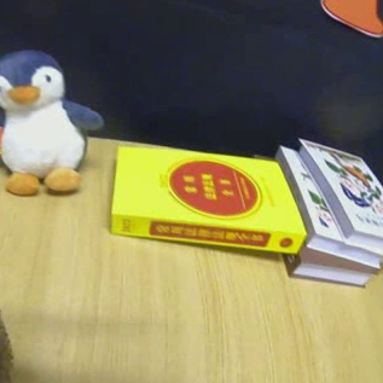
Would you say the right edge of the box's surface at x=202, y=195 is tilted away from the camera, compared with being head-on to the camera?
yes
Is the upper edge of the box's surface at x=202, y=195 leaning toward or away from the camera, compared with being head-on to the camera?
away
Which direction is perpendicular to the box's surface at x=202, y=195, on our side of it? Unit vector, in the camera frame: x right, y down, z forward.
x=0.16, y=-0.78, z=-0.61
